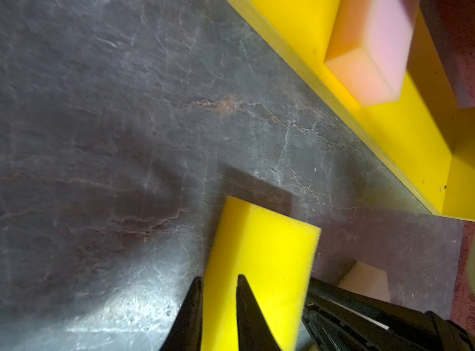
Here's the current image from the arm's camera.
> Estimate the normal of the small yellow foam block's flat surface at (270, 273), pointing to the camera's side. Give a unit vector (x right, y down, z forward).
x=0.54, y=0.05, z=-0.84
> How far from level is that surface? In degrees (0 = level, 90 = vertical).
2 degrees
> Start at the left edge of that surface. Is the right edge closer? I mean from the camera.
no
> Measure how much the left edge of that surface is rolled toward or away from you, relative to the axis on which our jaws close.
toward by 27 degrees
